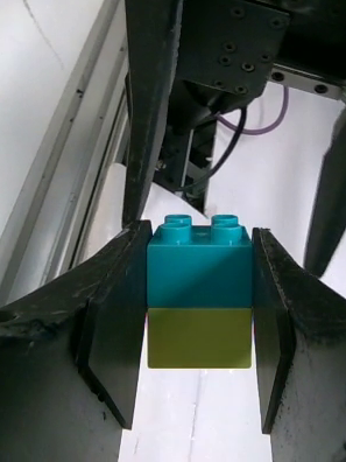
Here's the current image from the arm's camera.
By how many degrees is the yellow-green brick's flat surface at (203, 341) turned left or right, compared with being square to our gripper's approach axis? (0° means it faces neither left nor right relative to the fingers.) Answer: 0°
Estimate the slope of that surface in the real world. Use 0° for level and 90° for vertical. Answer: 56°
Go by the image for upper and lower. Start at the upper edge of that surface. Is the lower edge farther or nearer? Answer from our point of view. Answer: Farther
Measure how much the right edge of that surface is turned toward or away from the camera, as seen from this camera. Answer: 2° toward
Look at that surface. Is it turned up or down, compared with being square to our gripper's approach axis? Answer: Up
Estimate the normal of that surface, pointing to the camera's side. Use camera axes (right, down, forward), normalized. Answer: x=-0.10, y=0.27, z=-0.96
